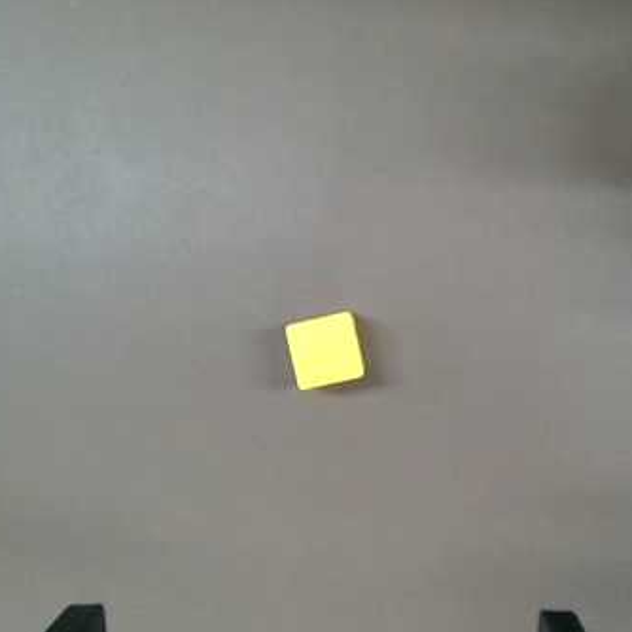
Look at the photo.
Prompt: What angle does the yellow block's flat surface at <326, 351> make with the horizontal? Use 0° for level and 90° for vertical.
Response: 3°.

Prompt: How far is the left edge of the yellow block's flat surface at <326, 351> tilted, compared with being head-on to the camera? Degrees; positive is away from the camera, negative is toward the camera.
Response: 3

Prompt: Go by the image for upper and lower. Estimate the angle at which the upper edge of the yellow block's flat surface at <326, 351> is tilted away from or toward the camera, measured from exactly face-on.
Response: 2° toward.

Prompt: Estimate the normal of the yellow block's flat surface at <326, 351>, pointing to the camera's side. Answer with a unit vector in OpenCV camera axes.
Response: x=-0.07, y=-0.01, z=-1.00

